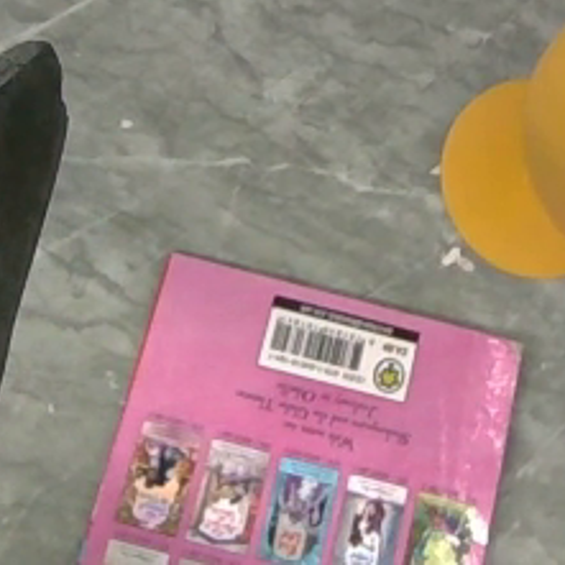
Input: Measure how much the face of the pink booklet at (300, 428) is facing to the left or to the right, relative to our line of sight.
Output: right by 2 degrees
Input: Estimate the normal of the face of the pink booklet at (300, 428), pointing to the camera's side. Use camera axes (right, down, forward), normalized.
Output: x=0.01, y=-0.01, z=-1.00
